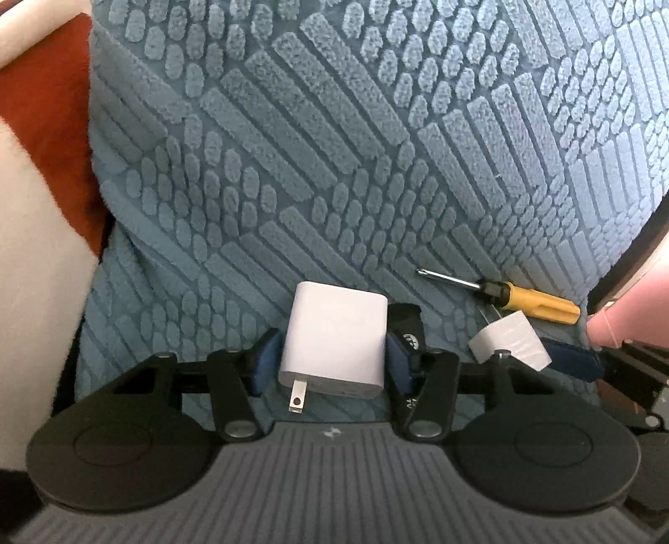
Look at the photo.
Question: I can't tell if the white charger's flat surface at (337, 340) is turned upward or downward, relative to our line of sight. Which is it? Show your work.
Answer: Normal (right, down, forward): [0.20, -0.49, -0.85]
Result: upward

